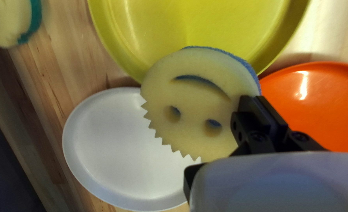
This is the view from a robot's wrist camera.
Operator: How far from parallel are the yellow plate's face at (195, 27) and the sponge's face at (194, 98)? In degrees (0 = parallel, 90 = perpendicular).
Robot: 15 degrees
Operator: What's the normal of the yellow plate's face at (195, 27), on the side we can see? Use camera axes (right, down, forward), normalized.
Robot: (-0.06, 0.42, -0.90)
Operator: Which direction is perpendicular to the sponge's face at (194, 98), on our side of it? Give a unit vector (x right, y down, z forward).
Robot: (-0.31, 0.45, -0.84)
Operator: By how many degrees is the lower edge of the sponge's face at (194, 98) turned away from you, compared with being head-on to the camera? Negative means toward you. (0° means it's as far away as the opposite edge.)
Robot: 26
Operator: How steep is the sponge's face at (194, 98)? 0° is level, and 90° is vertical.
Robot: 14 degrees
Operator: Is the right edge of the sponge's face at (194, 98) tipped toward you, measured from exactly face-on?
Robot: yes
